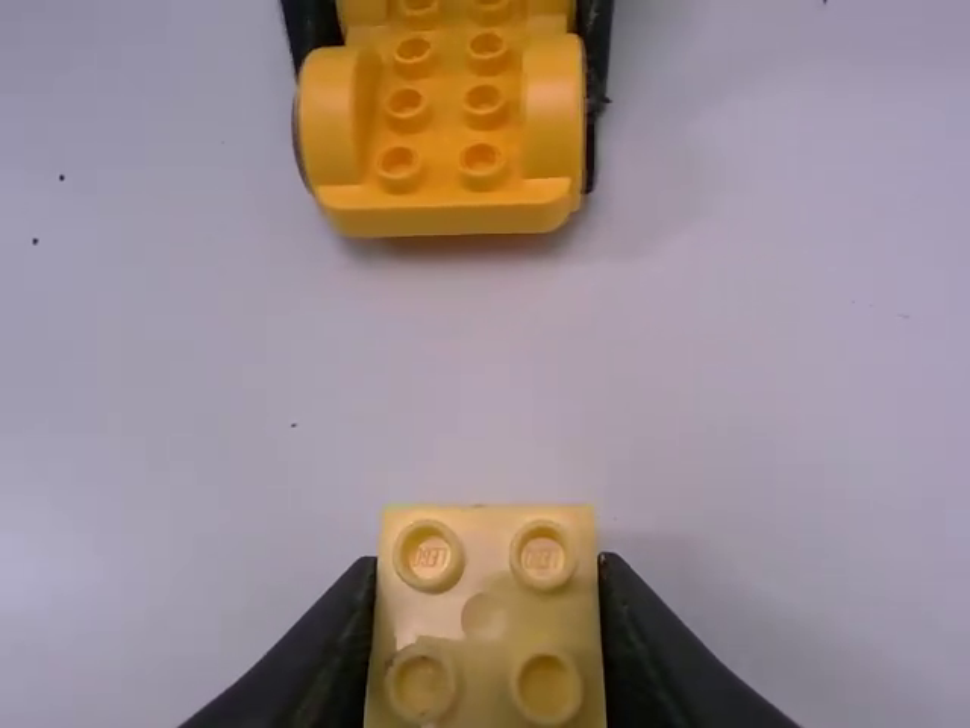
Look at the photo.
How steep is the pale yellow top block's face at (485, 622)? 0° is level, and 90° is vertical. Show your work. Normal (right, down, forward): [-0.03, -0.37, -0.93]
Up: [-0.11, -0.43, -0.90]
Result: 6 deg
